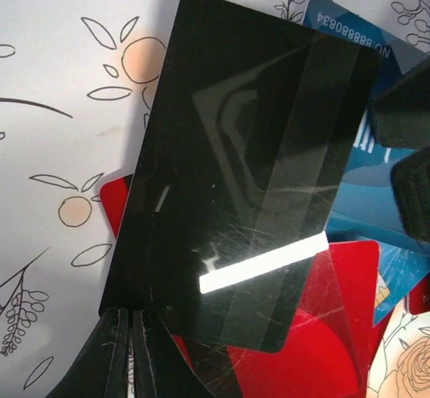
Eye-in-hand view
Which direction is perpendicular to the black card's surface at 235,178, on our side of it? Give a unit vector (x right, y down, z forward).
[0.31, 0.16, -0.94]

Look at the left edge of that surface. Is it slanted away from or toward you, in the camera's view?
toward

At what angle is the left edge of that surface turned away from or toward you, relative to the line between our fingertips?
toward by 5°

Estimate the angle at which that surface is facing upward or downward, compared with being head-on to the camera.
down by 7°

